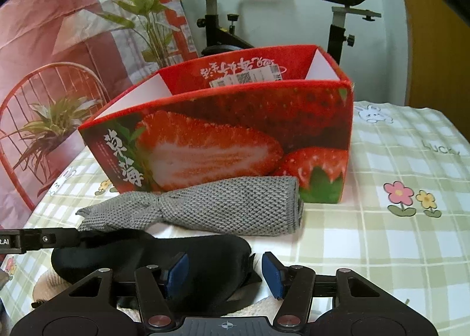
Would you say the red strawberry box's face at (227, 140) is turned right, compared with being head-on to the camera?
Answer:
no
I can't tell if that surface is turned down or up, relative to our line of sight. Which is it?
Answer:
down
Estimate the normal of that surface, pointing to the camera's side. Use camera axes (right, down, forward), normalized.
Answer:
x=-0.24, y=0.64, z=-0.73
